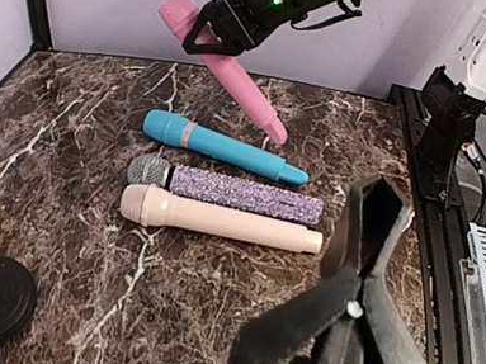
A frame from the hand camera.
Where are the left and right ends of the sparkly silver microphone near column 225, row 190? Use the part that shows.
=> column 129, row 166 and column 321, row 215
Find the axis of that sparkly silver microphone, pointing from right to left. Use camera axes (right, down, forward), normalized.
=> (-0.97, -0.25, 0.03)
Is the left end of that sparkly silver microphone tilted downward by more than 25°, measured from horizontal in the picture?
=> No.
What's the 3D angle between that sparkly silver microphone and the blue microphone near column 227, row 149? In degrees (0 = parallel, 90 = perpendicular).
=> 9°.
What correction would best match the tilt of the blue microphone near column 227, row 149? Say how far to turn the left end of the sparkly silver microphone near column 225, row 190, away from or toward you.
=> Turn it away from me by 6°.
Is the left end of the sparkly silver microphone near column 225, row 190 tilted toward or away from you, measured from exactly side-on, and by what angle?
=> Away by 4°.
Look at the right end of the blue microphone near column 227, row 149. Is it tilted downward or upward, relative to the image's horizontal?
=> Down.
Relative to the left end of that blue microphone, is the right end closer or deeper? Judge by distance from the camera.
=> Closer.
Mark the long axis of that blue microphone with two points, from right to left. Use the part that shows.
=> column 308, row 181 and column 144, row 120
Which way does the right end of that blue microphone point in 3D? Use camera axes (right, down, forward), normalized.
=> (0.92, 0.36, -0.15)
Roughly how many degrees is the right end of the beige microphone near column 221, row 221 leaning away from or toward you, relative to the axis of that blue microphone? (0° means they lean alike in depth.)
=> Away by 9°.
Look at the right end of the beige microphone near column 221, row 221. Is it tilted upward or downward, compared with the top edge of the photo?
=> Down.
